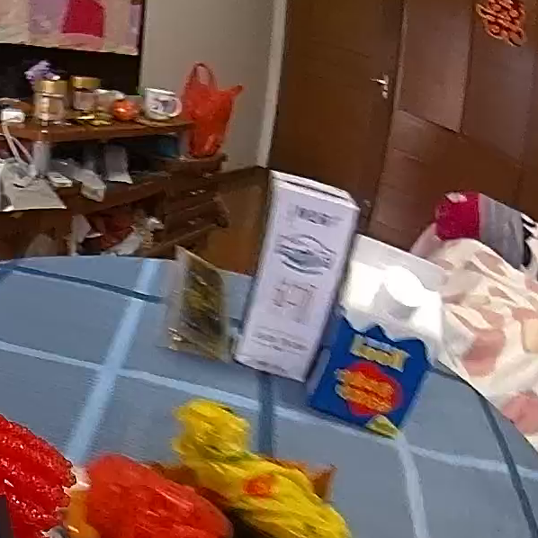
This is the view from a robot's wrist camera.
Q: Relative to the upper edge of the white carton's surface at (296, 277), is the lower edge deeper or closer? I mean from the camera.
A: Deeper.
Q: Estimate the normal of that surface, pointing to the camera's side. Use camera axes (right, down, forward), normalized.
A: (0.00, 0.36, -0.93)
